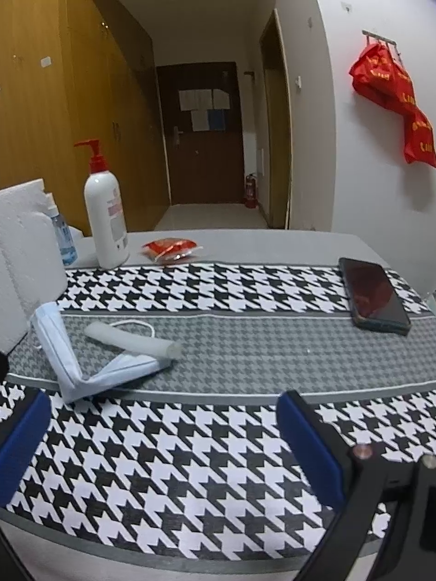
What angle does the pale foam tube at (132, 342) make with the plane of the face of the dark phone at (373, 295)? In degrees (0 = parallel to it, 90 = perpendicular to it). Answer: 8°
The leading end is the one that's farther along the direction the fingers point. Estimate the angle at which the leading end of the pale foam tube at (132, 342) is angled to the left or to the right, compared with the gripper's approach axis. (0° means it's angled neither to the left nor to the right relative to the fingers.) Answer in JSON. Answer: {"direction": "left", "degrees": 52}
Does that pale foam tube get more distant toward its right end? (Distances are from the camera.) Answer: nope
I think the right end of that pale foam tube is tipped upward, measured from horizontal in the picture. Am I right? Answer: nope
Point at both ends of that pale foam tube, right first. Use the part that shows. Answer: (181, 355) and (85, 328)
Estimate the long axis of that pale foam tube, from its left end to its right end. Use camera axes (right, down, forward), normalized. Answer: (0.89, 0.09, -0.44)
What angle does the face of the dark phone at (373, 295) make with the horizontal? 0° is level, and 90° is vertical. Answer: 1°
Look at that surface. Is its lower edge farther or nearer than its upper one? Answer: nearer
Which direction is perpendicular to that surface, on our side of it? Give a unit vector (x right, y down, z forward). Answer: (-0.01, -0.86, -0.52)
